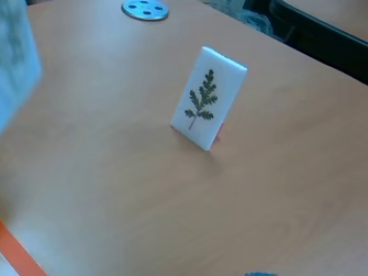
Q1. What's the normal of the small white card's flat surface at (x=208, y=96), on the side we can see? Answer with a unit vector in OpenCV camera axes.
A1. x=-0.56, y=0.27, z=-0.78

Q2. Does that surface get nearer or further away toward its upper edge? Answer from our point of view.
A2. Nearer.

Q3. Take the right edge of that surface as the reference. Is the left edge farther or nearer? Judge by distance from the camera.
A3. Farther.

